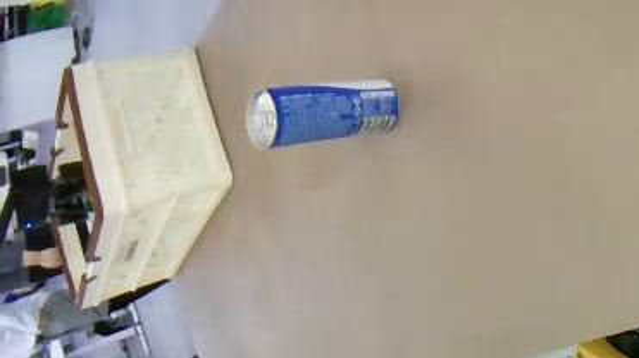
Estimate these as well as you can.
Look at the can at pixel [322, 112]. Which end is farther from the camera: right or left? the right end
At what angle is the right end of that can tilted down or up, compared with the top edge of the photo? 6 deg up
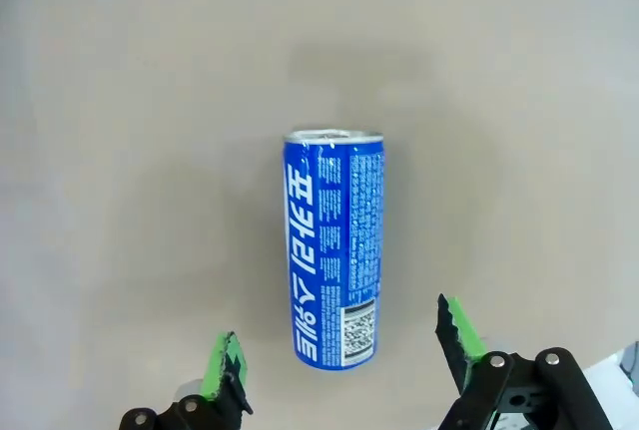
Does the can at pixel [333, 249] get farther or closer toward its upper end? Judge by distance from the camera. closer
